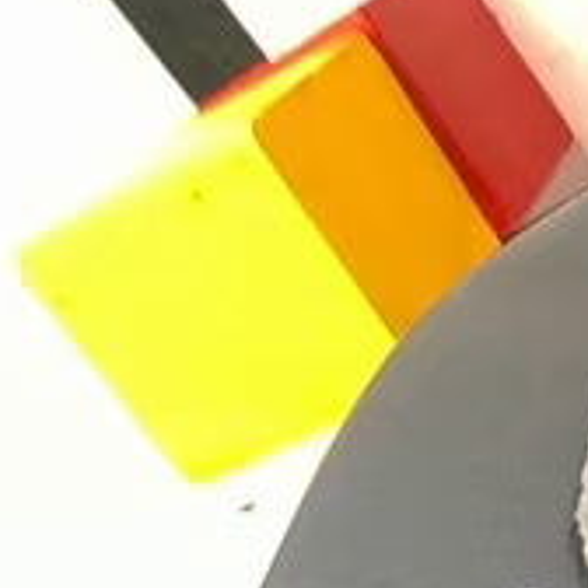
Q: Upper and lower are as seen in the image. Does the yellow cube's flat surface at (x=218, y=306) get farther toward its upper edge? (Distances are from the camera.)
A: no
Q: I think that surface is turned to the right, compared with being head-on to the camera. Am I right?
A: no
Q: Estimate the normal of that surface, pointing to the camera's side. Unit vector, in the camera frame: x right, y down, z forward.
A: [-0.39, 0.42, -0.82]
